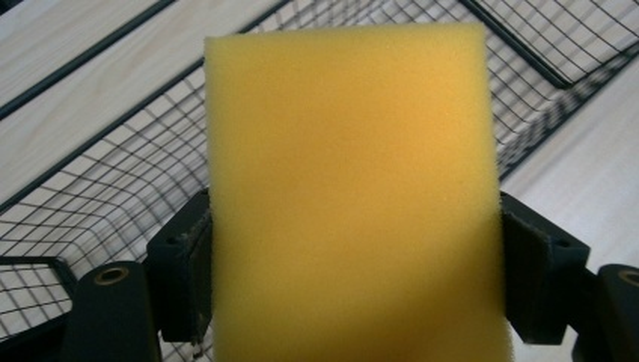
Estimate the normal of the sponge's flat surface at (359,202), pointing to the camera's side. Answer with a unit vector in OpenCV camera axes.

[0.00, 0.01, -1.00]

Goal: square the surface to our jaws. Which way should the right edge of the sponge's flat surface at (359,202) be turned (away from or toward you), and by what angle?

0 deg

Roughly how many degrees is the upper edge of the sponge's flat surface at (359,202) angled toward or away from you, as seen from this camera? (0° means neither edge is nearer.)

Toward by 4 deg

